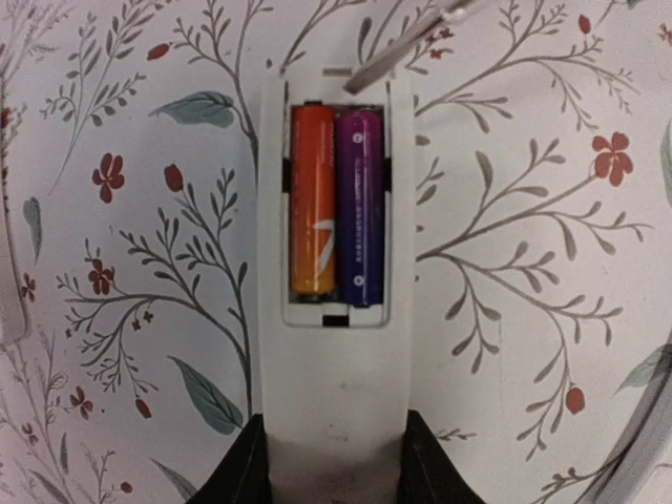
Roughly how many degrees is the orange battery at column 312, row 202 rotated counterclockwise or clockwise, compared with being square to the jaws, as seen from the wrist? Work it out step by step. Ends: upper column 314, row 103; lower column 312, row 300
Axis, lower to upper (right, down, forward): [0.01, -1.00, -0.05]
Fingers: [0.00, -0.44, 0.90]
Result: 1 degree clockwise
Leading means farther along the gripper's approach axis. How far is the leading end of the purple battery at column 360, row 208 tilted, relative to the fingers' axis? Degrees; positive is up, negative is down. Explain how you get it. Ends: upper column 359, row 109; lower column 360, row 307
Axis, lower to upper (right, down, forward): [-0.01, -1.00, -0.06]
Fingers: [0.00, -0.44, 0.90]
Result: 67
